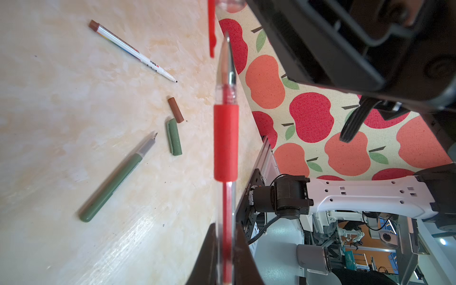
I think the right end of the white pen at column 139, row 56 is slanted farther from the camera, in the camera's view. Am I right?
Yes
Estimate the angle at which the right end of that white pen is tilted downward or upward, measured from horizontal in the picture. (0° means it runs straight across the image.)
35° down
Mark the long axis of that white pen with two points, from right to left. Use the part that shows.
column 177, row 82 and column 90, row 22
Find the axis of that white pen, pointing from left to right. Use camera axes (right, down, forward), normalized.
x=0.53, y=0.23, z=0.82
